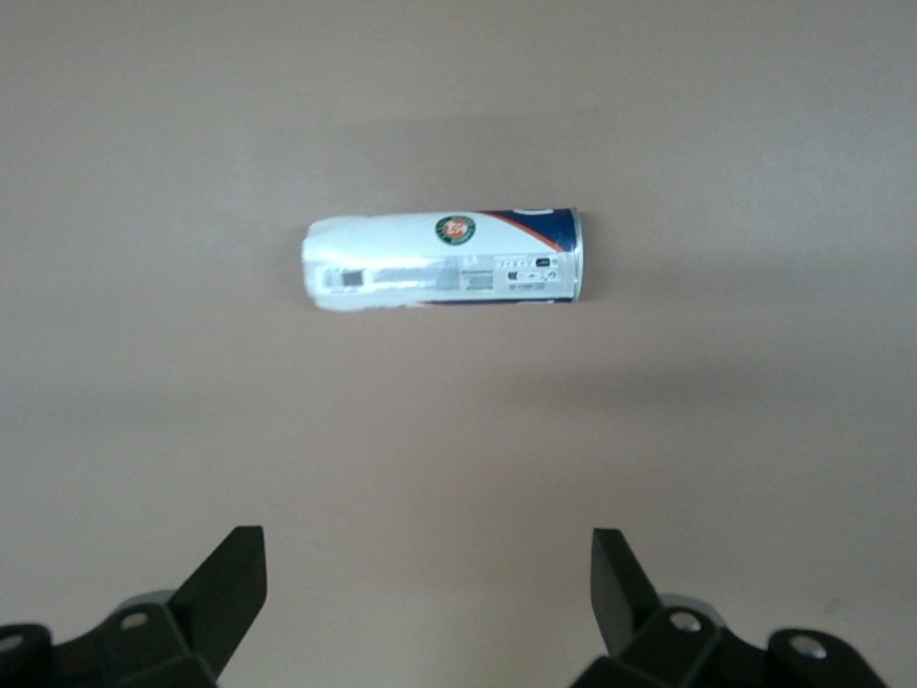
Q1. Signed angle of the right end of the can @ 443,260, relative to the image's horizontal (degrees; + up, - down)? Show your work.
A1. Ends: right 582,254; left 303,268
Result: 3

